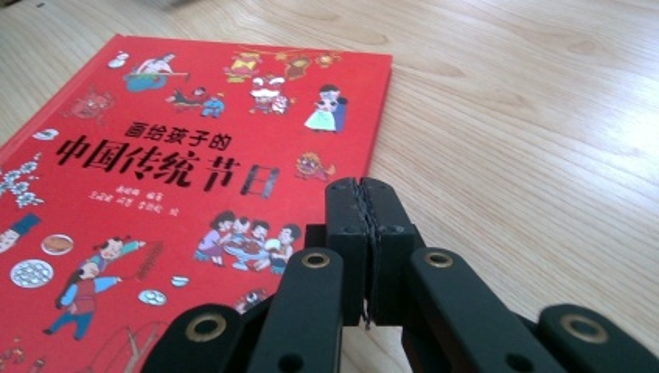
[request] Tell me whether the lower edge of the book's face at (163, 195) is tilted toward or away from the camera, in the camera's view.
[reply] Toward.
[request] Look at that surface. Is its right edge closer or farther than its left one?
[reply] Closer.
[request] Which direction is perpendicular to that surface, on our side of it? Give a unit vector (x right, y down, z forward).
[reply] [-0.08, -0.56, -0.82]
